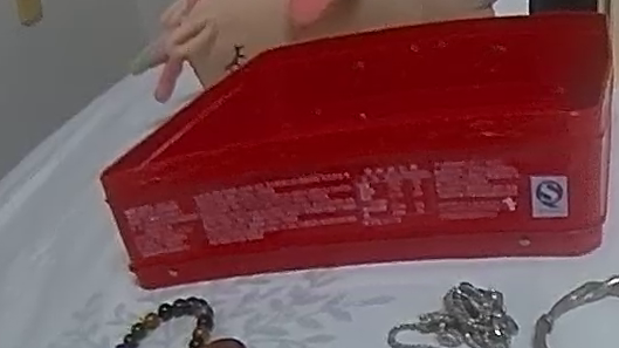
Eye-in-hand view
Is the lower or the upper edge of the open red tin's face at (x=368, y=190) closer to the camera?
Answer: upper
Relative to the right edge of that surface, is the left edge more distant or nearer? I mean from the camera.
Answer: more distant
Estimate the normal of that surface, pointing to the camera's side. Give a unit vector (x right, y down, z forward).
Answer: [-0.33, 0.40, -0.86]
